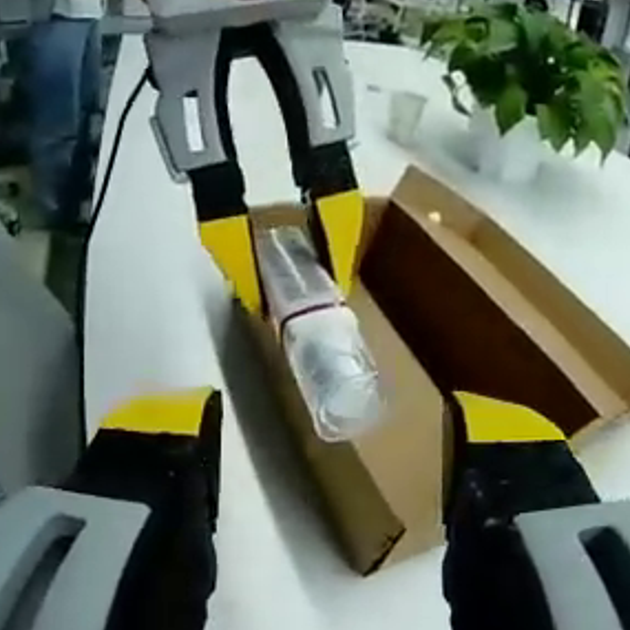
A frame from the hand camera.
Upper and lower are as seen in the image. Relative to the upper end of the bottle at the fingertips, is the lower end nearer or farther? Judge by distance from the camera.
nearer
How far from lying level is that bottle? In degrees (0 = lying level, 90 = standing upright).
2°
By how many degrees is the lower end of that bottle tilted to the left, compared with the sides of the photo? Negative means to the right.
-23
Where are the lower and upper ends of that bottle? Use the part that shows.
column 359, row 434 and column 272, row 227
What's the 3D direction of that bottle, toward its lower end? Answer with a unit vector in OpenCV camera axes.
x=0.28, y=0.66, z=-0.70
